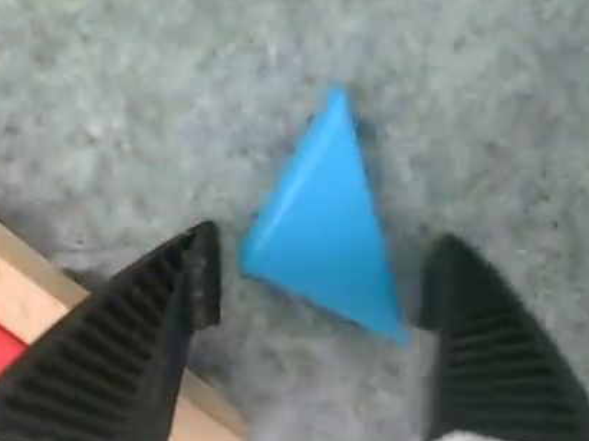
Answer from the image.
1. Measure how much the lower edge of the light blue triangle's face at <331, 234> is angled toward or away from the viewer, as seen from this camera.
Away by 24 deg.
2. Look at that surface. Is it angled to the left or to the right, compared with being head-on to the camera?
Right.
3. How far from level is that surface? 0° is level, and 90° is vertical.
1 deg.
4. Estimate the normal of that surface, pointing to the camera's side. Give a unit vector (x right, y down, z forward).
[0.21, 0.38, -0.90]
